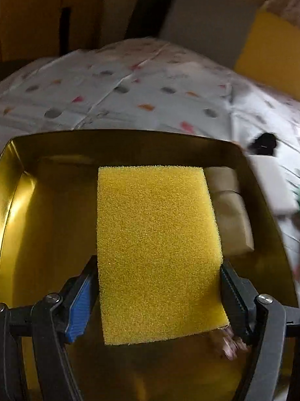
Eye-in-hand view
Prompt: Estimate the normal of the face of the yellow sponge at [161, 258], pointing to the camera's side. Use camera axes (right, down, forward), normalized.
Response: (0.07, -0.42, -0.91)

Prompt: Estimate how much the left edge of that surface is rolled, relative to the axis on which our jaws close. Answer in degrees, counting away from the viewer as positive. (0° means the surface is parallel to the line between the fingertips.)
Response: -5

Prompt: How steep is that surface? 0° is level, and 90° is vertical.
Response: 9°

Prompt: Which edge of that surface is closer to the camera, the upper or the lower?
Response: the lower edge

